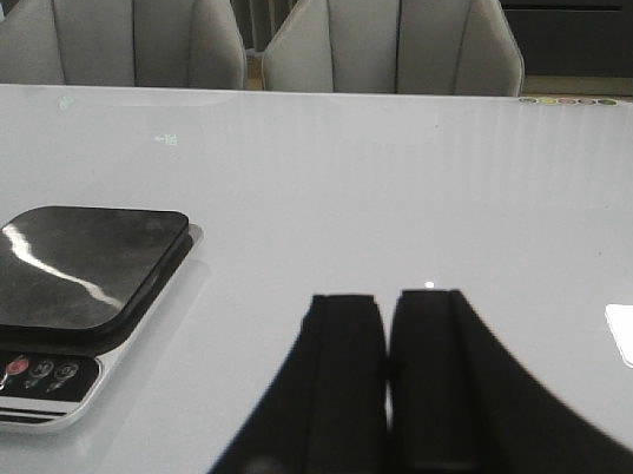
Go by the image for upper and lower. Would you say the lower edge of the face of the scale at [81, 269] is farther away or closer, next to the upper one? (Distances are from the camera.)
closer
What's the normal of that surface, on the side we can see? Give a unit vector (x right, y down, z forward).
(-0.05, -0.85, -0.52)
